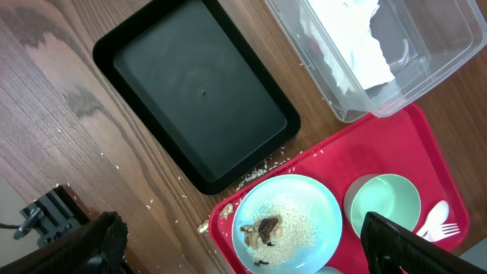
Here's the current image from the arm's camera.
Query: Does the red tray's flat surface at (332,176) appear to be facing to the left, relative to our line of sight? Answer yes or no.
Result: No
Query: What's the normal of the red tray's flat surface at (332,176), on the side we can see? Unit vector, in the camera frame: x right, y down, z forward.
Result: [0.10, 0.06, -0.99]
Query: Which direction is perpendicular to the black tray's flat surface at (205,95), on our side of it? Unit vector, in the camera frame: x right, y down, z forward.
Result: [0.08, 0.09, -0.99]
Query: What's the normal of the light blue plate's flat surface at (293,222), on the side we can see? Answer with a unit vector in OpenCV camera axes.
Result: [0.10, 0.09, -0.99]
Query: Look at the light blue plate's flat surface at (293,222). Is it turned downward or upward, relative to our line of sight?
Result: Down
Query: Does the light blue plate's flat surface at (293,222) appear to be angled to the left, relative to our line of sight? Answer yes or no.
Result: No
